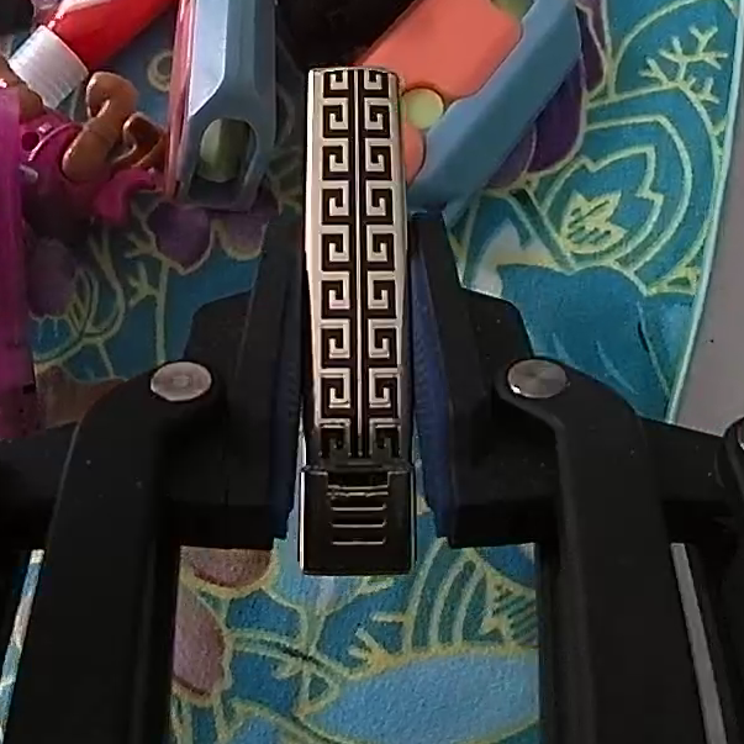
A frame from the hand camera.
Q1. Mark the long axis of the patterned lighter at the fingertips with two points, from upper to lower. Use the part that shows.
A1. (357, 67) and (357, 574)

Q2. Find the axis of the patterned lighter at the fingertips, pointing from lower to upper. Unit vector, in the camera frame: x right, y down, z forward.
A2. [-0.01, -1.00, 0.07]

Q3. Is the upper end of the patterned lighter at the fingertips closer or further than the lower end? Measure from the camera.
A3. Further.

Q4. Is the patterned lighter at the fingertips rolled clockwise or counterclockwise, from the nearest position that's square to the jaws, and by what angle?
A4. 0°.

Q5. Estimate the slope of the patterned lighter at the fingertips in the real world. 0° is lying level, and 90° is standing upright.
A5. 8°.

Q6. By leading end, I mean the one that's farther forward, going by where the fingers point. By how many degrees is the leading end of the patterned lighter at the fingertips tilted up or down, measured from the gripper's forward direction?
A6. Up by 46°.

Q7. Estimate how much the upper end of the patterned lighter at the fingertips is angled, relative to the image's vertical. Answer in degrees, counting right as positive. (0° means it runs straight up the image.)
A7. 0

